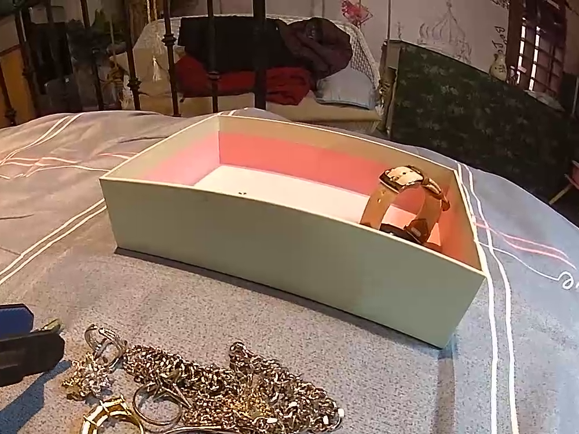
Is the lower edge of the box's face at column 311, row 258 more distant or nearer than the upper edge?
More distant.
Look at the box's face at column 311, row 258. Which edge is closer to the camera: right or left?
Right.
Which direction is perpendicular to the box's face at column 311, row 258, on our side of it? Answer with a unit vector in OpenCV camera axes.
x=-0.30, y=0.41, z=-0.86
